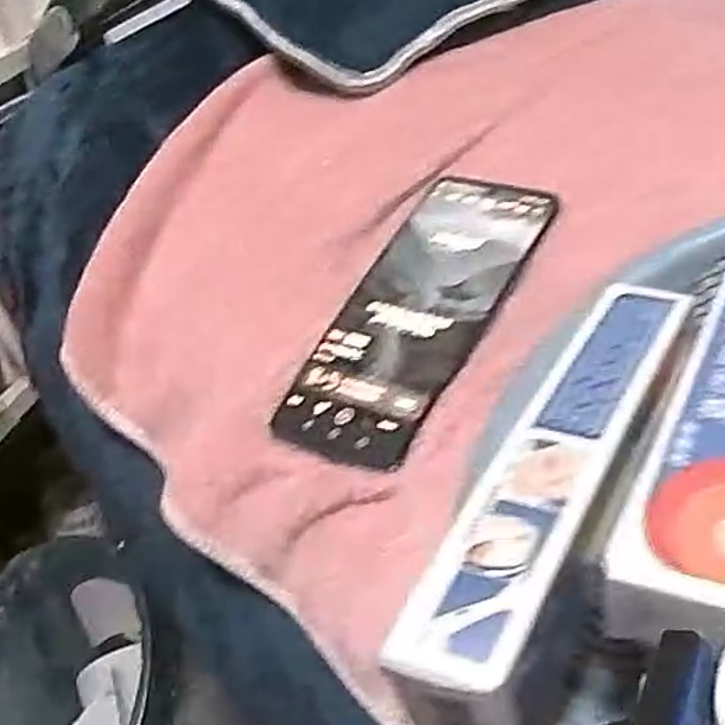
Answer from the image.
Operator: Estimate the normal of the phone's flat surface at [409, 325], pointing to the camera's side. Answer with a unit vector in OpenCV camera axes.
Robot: (-0.33, -0.61, -0.72)
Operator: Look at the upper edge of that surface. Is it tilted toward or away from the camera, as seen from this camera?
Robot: Away from the camera.
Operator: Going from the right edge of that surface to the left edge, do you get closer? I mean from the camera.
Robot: No.
